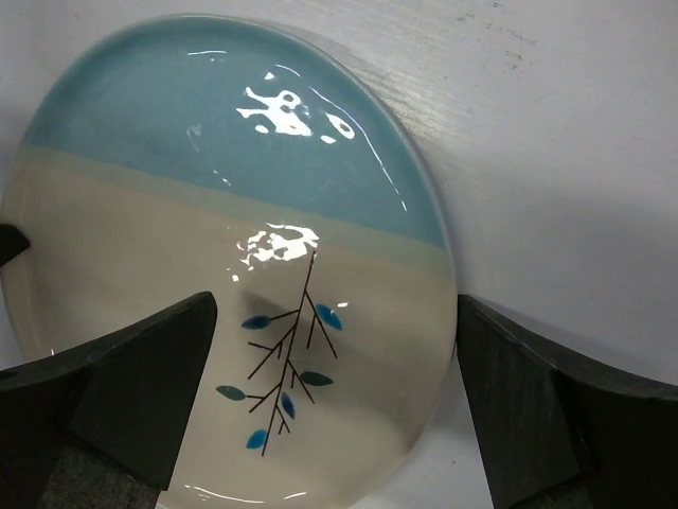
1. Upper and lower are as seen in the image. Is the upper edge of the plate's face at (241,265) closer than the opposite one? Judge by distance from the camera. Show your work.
Normal (right, down, forward): [-0.29, 0.18, -0.94]
Result: Yes
